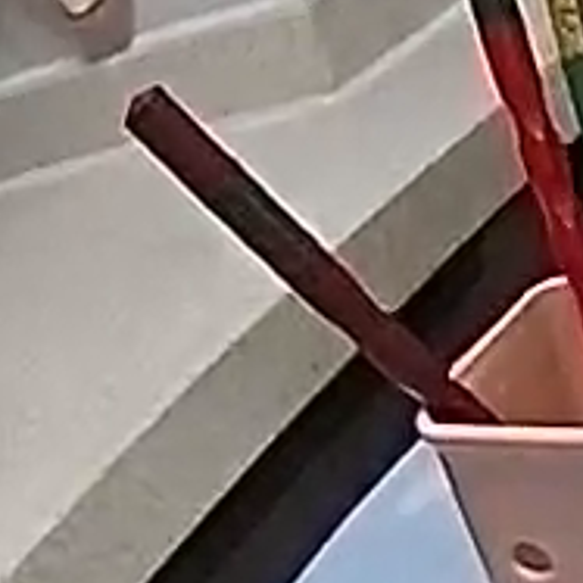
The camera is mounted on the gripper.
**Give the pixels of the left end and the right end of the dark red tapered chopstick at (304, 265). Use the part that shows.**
(134, 95) and (479, 433)

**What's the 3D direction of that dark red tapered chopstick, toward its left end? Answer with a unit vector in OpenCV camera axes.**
x=-0.71, y=-0.65, z=-0.27

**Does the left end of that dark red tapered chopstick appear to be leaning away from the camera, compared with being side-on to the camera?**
No.

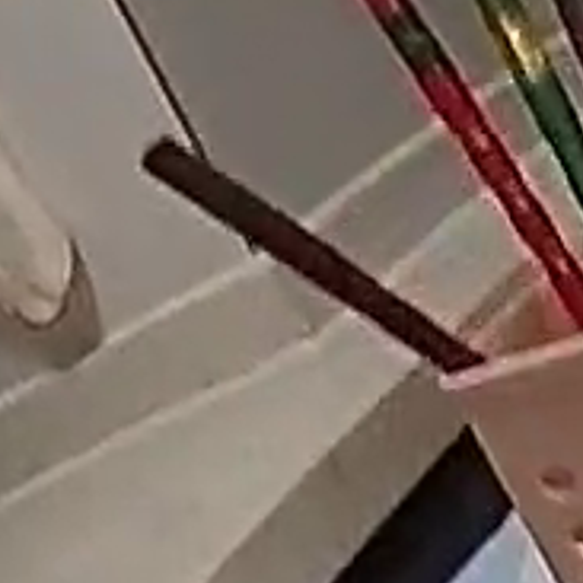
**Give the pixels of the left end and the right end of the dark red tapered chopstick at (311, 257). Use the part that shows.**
(147, 148) and (474, 370)

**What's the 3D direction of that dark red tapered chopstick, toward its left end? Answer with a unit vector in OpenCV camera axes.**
x=-0.81, y=-0.57, z=-0.12

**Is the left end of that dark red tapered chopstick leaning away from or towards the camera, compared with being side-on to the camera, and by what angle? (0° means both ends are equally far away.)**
7 deg towards the camera.

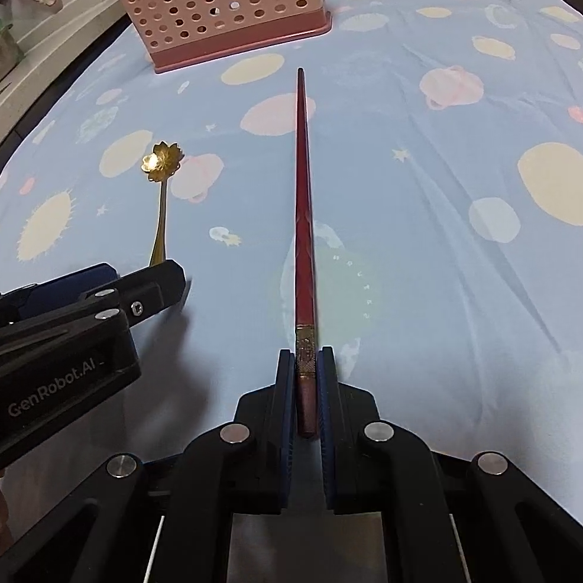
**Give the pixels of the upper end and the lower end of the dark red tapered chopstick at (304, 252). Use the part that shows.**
(300, 67) and (308, 438)

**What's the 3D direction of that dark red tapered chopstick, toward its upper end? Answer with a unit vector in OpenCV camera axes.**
x=0.00, y=-0.87, z=0.50

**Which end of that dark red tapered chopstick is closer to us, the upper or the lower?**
The lower end.

